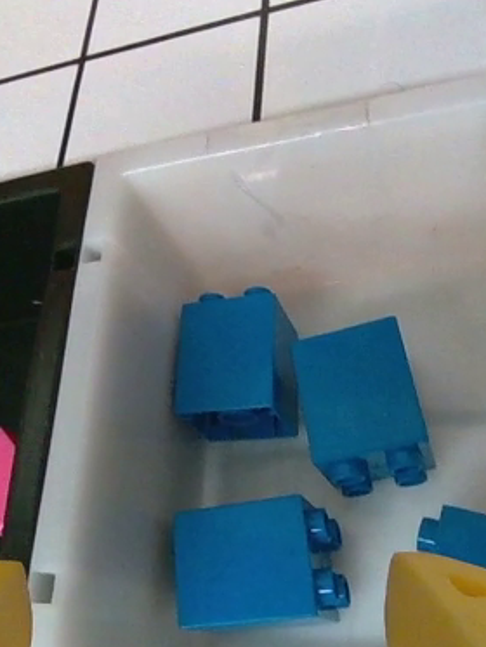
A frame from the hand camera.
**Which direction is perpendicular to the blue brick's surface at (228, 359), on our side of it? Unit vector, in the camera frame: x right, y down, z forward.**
(-0.30, -0.43, -0.85)

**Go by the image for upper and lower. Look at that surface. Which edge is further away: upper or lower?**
Upper

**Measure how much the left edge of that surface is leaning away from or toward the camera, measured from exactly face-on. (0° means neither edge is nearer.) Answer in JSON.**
{"direction": "away", "degrees": 20}

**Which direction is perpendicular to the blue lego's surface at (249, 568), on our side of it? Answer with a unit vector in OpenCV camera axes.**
(-0.33, -0.42, -0.85)

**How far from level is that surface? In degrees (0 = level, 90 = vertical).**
1°

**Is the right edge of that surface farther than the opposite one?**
No

